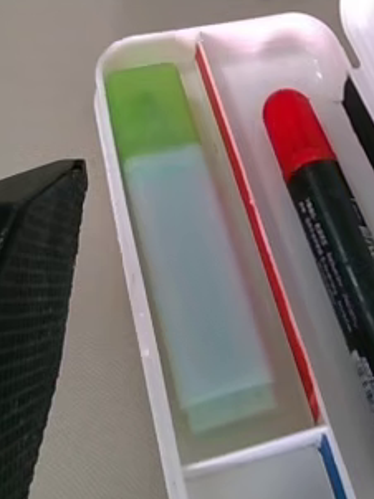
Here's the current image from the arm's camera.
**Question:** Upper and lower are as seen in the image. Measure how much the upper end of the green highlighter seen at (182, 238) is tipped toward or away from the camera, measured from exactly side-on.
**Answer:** away from the camera by 23 deg

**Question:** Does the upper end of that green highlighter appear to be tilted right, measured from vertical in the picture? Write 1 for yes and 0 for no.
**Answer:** 0

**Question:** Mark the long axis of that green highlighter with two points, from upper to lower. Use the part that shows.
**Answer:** (133, 67) and (236, 422)

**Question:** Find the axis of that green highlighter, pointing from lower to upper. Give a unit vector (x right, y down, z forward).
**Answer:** x=-0.27, y=-0.90, z=0.35

